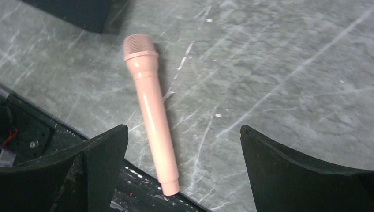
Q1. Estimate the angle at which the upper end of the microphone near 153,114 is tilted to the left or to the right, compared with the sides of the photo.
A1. 13° to the left

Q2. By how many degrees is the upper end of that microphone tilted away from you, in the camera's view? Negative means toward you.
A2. -5

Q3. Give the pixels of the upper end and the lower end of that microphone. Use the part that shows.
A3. 135,34 and 172,195

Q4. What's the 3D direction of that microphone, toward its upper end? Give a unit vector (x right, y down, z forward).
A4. x=-0.21, y=-0.97, z=-0.07

